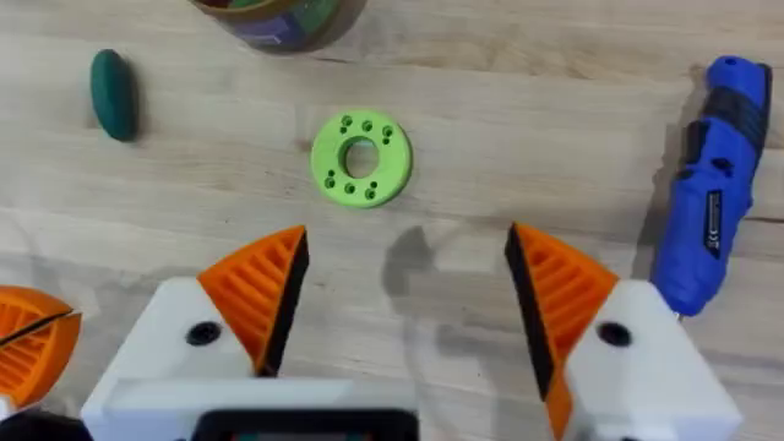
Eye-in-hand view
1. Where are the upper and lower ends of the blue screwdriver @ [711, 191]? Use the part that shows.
[749, 57] and [676, 314]
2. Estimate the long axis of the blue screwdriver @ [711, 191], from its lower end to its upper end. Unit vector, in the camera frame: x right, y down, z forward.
x=0.32, y=-0.95, z=0.06
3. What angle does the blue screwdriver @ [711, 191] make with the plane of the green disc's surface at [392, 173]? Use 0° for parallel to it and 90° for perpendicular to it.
4 degrees.
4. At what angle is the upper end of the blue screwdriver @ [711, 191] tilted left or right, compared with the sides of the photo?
16 degrees right.
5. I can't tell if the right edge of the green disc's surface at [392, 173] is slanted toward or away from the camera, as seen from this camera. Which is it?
Toward.
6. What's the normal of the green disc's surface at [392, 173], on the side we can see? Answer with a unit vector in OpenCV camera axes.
x=-0.16, y=-0.04, z=-0.99
